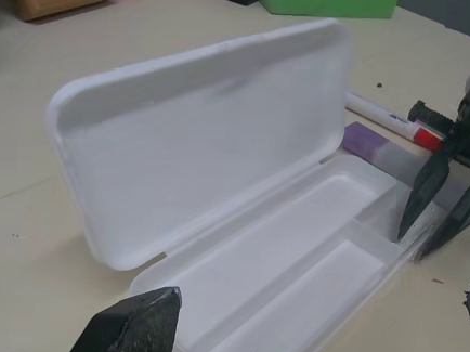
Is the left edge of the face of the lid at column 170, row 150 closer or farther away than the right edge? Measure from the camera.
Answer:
Closer
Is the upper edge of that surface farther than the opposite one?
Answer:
No
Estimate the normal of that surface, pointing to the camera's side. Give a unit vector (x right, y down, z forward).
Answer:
(0.75, 0.29, -0.59)
